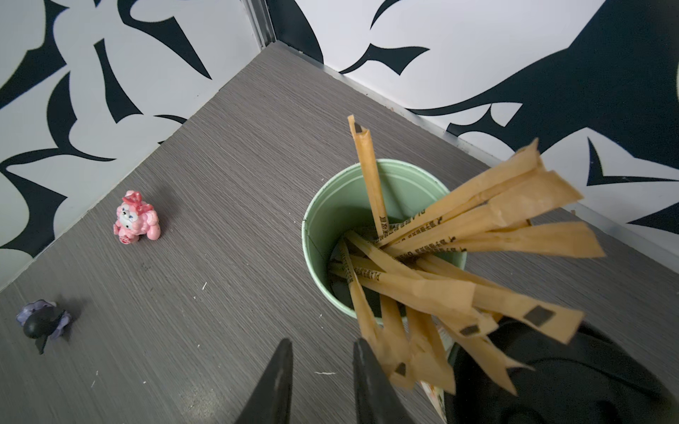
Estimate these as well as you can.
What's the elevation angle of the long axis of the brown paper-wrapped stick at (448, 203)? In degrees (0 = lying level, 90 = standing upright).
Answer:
59°.
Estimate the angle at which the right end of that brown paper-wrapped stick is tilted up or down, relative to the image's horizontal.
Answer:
31° up.
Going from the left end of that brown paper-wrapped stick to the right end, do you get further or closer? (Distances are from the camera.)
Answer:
Closer.
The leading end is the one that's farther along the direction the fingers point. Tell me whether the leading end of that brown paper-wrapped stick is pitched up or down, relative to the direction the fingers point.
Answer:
Down.
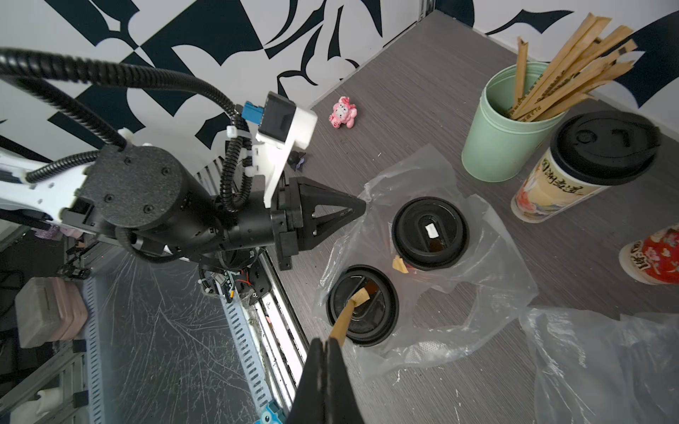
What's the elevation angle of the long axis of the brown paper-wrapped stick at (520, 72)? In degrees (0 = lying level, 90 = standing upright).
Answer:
62°.
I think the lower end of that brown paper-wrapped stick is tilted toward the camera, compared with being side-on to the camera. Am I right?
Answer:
No.
